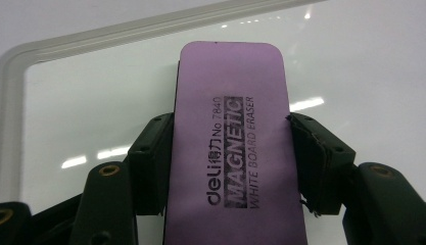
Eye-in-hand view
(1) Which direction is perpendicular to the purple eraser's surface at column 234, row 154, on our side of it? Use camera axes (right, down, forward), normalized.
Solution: x=0.04, y=-0.40, z=-0.92
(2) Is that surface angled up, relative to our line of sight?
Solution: yep
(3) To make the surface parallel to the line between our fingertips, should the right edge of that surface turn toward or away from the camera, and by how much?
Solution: turn it 1° toward the camera
